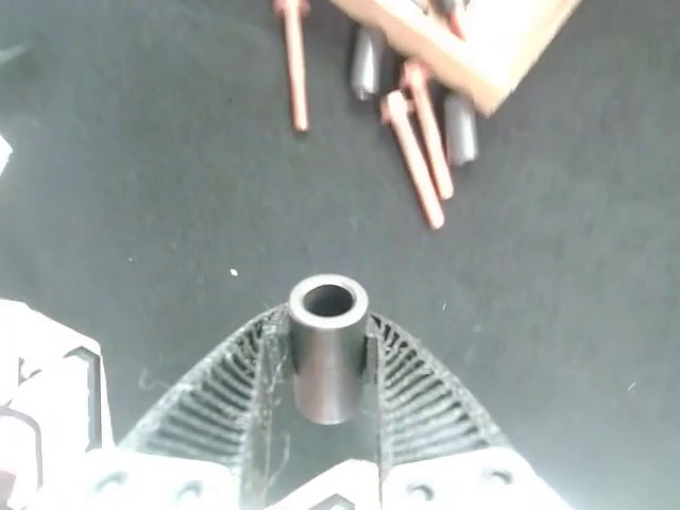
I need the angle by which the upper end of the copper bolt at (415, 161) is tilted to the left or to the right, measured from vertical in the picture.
to the left by 21 degrees
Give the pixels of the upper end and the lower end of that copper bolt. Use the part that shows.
(388, 93) and (440, 227)
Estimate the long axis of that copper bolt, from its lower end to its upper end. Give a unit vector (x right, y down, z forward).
[-0.38, -0.91, -0.15]
